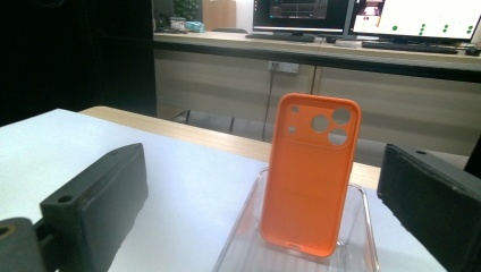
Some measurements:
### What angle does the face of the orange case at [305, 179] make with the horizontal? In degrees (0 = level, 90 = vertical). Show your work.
Normal (right, down, forward): [-0.27, 0.06, -0.96]
Up: [0.01, -0.87, -0.50]
Result: 65°.

